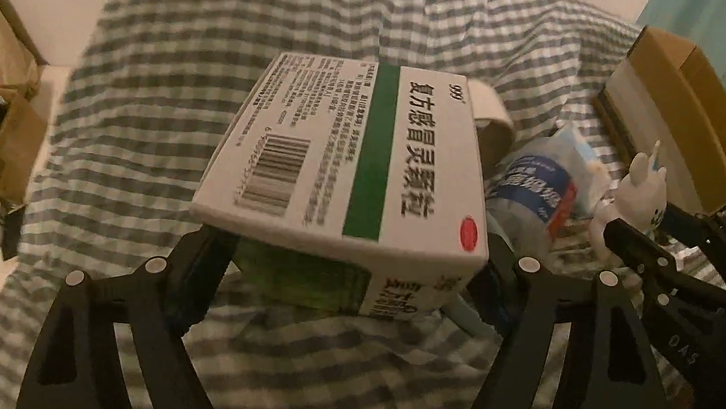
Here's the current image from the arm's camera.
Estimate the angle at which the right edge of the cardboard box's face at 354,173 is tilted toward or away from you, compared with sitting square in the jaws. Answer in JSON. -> {"direction": "away", "degrees": 1}
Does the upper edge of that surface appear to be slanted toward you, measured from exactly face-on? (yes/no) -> no
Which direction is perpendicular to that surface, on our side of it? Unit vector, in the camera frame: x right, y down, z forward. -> (0.08, -0.43, -0.90)
